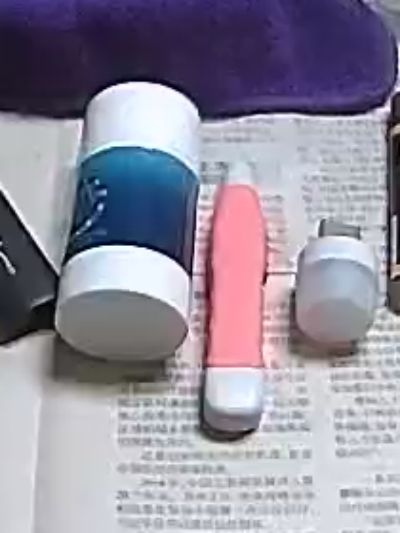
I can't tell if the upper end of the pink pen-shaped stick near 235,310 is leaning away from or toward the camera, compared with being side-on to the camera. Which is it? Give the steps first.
Ends: upper 239,181; lower 230,439
Axis, lower to upper (right, down, forward): (0.04, -0.83, 0.55)
Result: Away
